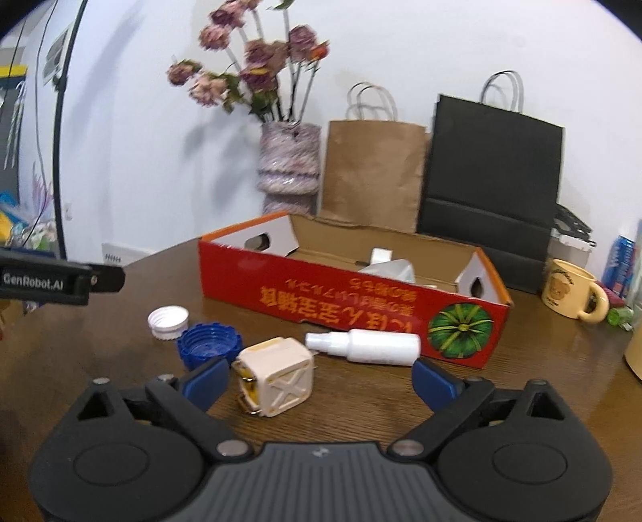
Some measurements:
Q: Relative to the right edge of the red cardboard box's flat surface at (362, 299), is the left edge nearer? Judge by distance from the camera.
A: No.
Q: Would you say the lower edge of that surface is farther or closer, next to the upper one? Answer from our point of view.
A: Farther.
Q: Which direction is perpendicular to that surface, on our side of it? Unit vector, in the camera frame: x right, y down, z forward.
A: (-0.36, 0.32, -0.88)
